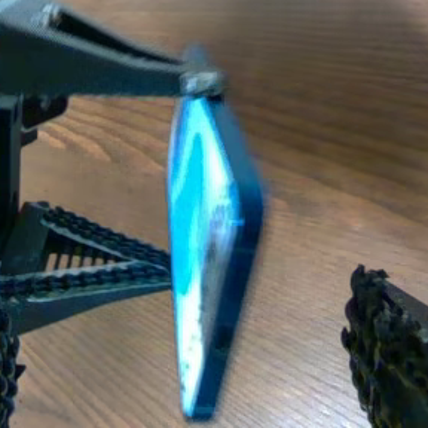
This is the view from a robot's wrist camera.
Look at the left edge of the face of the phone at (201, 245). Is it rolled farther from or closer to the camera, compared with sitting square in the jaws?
farther from the camera

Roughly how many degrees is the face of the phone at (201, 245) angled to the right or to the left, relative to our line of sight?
to the left by 78°

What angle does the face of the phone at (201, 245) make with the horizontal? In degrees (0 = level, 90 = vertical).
46°

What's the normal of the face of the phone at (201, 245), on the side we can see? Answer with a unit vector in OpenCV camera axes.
[-0.97, -0.07, -0.23]

